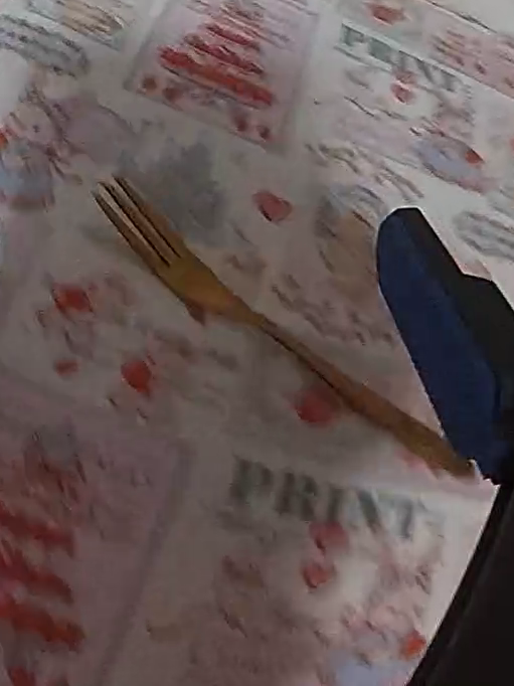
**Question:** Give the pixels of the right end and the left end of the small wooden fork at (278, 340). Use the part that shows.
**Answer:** (473, 468) and (91, 193)

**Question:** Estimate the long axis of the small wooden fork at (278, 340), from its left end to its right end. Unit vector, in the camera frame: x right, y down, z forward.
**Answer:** [0.79, 0.61, 0.10]

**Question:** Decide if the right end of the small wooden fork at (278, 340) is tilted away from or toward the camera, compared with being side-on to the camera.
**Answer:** Away.

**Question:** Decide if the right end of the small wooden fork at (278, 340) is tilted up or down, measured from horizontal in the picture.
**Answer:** Down.

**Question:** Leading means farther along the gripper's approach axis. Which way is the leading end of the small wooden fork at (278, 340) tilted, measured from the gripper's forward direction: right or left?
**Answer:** Left.

